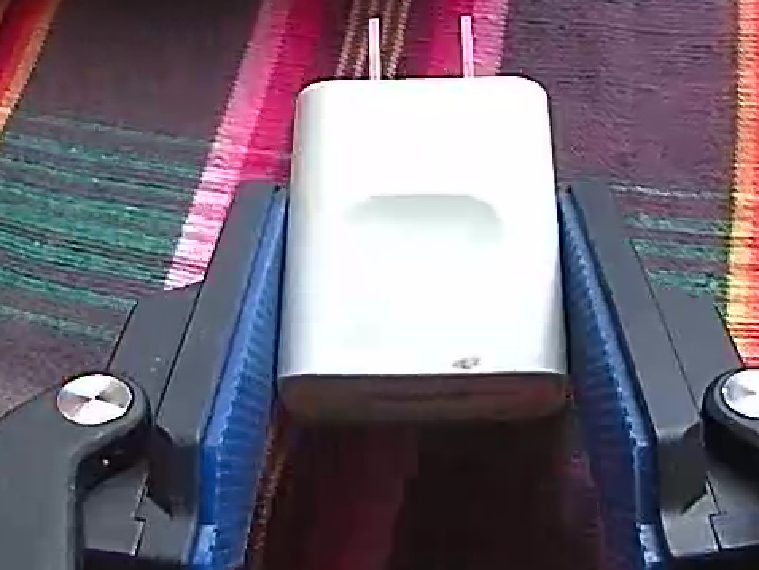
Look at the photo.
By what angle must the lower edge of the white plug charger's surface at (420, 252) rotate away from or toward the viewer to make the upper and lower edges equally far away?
Turn it away from the viewer by 22°
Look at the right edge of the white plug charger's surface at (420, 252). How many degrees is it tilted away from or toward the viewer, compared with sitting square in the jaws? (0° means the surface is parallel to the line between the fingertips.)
Toward by 3°
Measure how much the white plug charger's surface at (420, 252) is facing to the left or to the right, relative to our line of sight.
Left by 3°
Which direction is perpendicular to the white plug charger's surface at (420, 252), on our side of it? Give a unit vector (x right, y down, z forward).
(-0.08, -0.35, -0.93)
